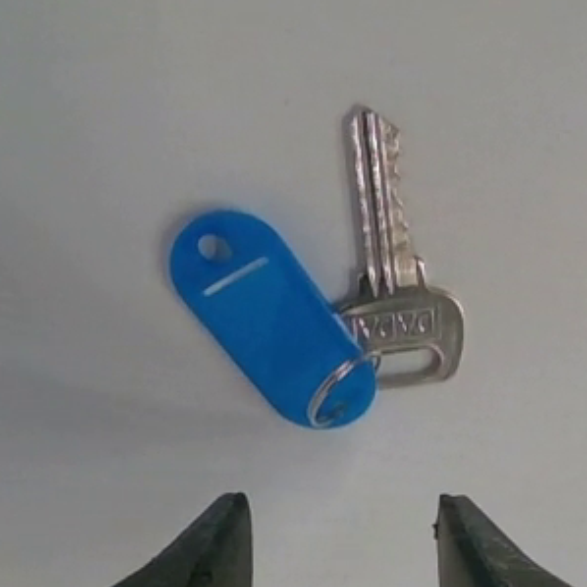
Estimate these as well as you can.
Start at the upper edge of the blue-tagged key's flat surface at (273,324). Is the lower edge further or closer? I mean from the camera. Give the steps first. Normal (right, down, forward): [-0.03, 0.37, -0.93]
Result: Further.
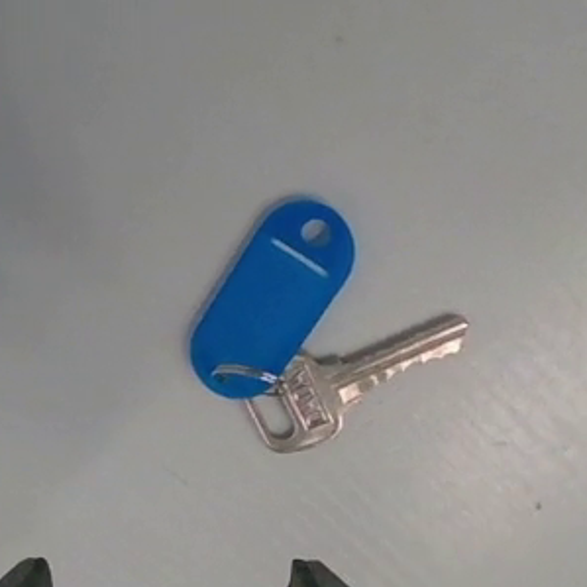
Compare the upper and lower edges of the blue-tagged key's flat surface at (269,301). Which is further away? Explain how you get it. Normal (right, down, forward): [-0.04, 0.24, -0.97]
Result: Lower.
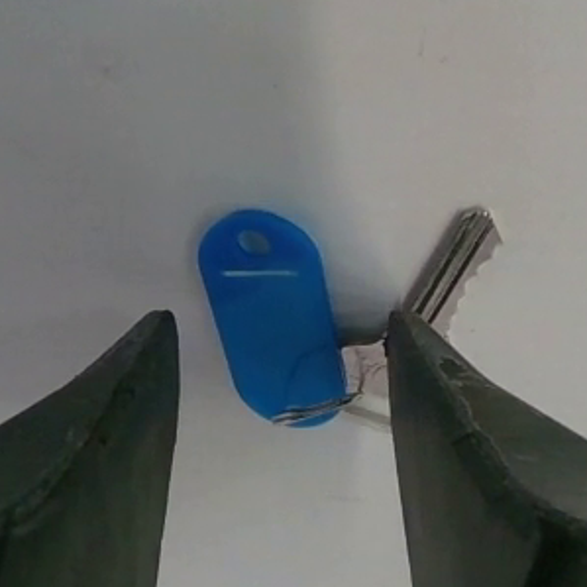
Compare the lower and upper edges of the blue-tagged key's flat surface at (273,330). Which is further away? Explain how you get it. Normal (right, down, forward): [-0.11, 0.61, -0.79]
Result: Lower.
